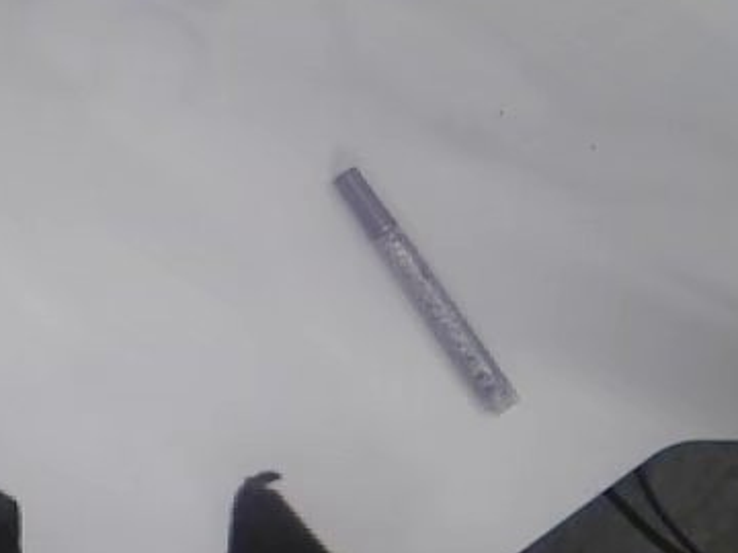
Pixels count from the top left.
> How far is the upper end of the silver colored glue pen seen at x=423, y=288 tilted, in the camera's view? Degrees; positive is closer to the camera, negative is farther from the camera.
10
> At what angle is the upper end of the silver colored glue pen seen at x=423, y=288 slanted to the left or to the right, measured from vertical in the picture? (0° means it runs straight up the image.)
34° to the left
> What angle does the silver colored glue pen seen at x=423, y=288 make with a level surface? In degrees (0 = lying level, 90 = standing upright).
1°
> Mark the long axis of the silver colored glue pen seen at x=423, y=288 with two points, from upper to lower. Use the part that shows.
x=344, y=171 and x=506, y=409
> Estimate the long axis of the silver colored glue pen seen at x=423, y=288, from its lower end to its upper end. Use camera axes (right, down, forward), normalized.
[-0.54, -0.83, -0.14]
